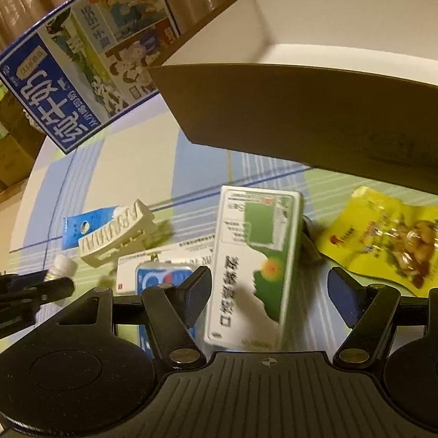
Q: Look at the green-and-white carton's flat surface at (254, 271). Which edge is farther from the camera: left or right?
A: the left edge
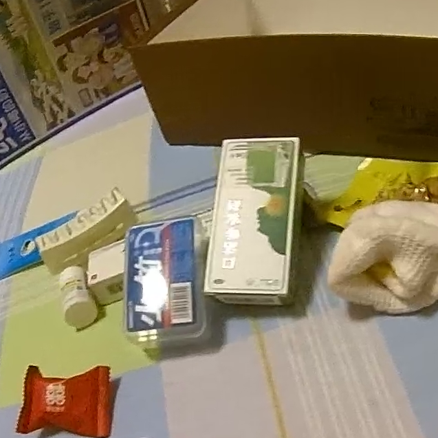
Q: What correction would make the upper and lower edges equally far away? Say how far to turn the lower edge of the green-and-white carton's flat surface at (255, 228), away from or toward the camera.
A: turn it 21 degrees away from the camera
